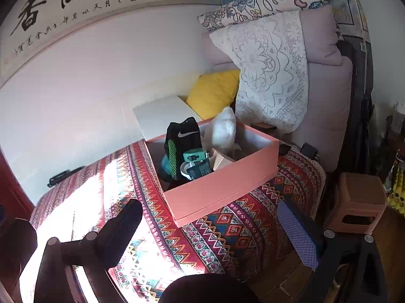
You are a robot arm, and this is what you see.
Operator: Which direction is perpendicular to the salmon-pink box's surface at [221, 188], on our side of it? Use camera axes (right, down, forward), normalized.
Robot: [0.44, 0.45, -0.78]
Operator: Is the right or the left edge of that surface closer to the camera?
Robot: left
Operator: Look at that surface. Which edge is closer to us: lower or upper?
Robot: upper
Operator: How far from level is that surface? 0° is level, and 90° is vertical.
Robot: 85 deg
